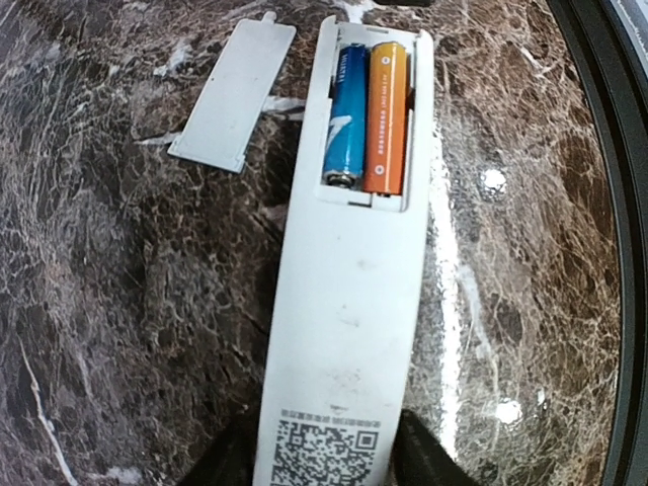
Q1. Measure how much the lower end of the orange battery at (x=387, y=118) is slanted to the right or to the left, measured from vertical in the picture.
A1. 3° left.

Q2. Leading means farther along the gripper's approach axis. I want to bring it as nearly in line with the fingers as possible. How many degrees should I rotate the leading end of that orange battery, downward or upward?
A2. Turn it 63° down.

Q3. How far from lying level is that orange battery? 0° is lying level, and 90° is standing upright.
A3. 3°.

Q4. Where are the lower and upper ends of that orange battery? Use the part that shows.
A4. (x=382, y=193) and (x=390, y=42)

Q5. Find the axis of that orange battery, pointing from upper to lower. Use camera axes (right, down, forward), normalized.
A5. [-0.10, 0.99, -0.06]

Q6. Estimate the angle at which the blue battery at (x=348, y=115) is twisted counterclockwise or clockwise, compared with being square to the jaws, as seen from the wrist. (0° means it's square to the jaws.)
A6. 8° CW.

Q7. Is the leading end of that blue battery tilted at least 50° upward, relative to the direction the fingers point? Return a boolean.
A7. True

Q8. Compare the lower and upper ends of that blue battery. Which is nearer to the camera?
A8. Lower.

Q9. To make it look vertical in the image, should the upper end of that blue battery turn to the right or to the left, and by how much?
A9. Turn it 4° left.

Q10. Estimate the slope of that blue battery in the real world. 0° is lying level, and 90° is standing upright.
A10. 0°.

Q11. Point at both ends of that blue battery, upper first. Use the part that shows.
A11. (x=354, y=44) and (x=343, y=187)

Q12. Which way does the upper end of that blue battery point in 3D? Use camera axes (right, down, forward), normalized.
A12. [0.10, -0.99, 0.11]

